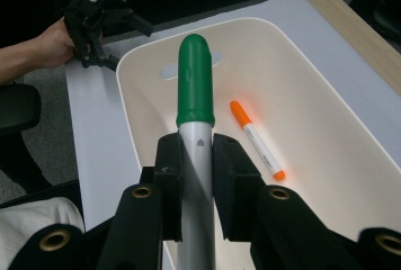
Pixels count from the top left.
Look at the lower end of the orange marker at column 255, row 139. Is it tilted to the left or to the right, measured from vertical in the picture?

Right.

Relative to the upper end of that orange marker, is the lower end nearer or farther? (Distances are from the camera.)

Nearer.

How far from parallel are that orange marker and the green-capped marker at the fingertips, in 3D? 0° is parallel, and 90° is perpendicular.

26 deg.

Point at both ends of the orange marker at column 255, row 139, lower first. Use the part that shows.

column 281, row 179 and column 231, row 101

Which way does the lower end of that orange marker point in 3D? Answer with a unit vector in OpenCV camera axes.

(0.42, 0.81, -0.42)

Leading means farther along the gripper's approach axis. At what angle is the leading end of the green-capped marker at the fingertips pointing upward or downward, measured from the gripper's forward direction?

54 deg up.

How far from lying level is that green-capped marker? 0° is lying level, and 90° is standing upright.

10 deg.

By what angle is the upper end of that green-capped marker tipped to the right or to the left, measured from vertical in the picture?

1 deg left.

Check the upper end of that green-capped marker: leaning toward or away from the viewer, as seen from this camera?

Away.

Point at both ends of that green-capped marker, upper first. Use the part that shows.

column 195, row 34 and column 196, row 126

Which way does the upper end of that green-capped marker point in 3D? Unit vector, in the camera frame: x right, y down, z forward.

(-0.01, -0.95, 0.32)

